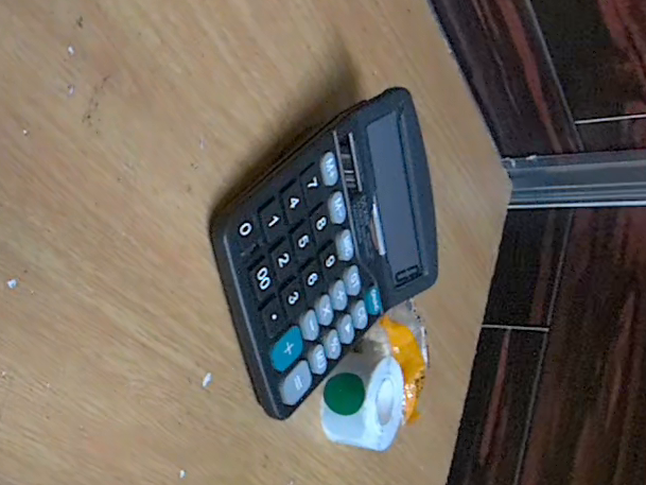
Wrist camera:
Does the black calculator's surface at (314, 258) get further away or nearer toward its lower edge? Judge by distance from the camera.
Further away
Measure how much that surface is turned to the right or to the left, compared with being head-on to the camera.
Right by 56 degrees
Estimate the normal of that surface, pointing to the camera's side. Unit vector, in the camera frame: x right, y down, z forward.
(0.83, 0.09, -0.55)
